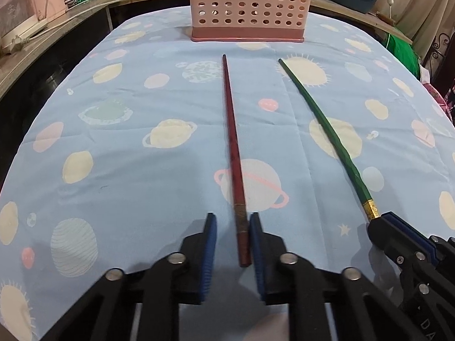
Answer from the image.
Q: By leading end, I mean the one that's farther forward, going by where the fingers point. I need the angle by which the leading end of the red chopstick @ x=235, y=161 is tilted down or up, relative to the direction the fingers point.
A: 41 degrees up
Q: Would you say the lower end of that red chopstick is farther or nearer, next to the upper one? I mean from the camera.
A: Nearer
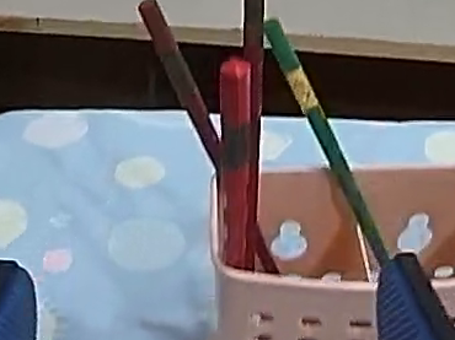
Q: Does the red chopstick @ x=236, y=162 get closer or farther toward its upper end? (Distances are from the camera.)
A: Closer
